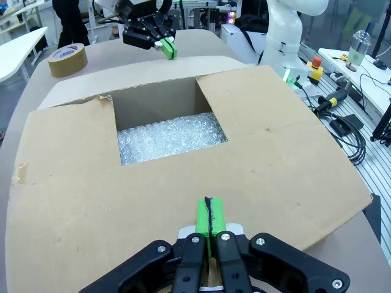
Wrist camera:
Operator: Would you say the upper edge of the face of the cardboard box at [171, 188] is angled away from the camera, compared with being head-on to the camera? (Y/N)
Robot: Y
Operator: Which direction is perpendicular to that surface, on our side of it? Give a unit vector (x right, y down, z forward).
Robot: (0.02, -0.68, -0.73)
